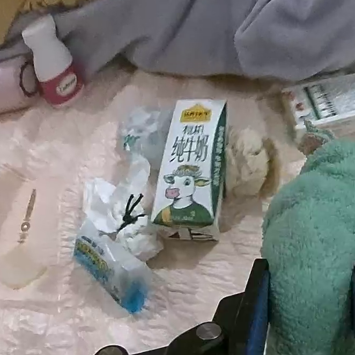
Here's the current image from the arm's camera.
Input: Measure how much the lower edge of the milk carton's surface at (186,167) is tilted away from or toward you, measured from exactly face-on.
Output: 34 deg toward
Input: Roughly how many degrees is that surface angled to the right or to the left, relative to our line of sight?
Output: 15 deg left
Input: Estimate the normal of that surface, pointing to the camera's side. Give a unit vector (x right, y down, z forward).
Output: [-0.24, -0.53, -0.82]
